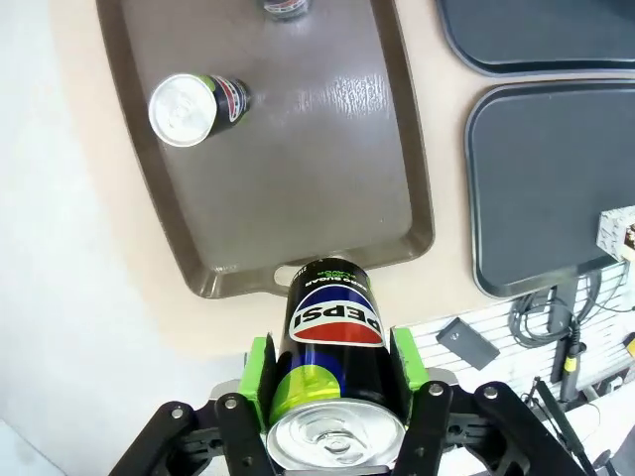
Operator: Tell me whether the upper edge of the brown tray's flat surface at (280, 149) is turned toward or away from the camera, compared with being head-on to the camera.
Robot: Toward.
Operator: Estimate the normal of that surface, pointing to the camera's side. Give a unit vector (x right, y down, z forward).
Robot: x=-0.01, y=0.42, z=-0.91
